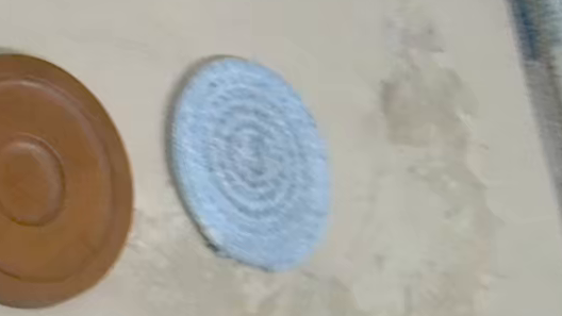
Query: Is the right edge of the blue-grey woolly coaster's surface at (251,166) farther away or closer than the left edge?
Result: Farther away
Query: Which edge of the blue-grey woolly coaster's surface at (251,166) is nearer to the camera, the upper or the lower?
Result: Lower
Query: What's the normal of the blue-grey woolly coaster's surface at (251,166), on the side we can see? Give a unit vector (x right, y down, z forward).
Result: x=0.69, y=-0.37, z=-0.62
